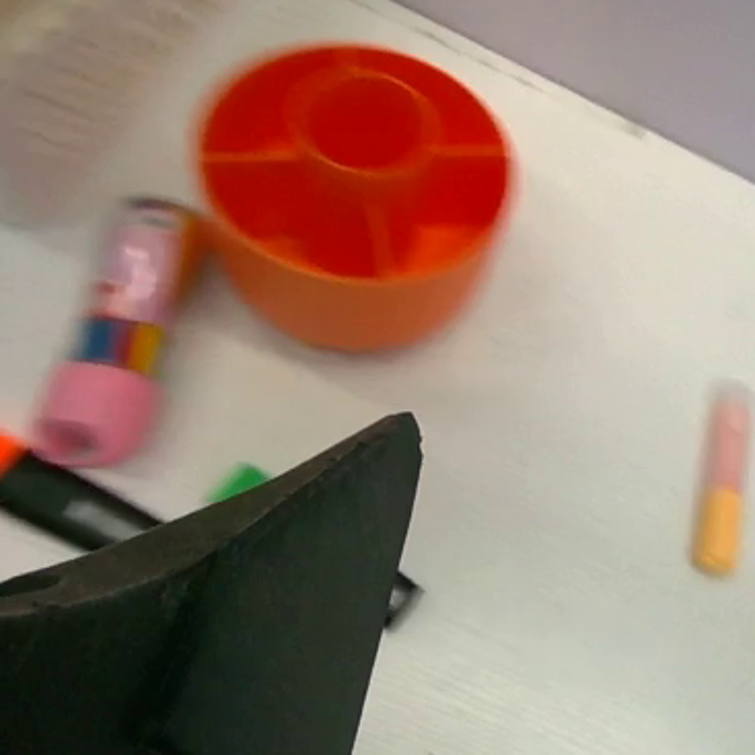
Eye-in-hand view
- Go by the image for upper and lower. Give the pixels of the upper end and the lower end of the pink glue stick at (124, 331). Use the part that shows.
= (166, 201) and (81, 468)
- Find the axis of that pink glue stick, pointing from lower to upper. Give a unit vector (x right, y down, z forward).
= (0.13, -0.93, 0.35)
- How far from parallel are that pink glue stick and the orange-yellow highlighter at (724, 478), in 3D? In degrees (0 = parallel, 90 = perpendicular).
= 16°
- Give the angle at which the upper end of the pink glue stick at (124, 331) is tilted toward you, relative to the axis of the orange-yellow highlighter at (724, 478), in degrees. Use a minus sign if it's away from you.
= 5
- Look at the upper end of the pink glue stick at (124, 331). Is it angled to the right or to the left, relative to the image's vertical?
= right
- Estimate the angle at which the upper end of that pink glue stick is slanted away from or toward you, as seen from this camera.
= 21° away
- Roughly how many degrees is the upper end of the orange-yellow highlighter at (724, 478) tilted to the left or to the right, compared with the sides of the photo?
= 6° right
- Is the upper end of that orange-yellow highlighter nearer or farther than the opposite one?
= farther
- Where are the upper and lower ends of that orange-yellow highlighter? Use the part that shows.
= (734, 385) and (713, 575)
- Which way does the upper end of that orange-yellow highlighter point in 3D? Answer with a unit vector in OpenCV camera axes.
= (0.34, -0.80, 0.49)
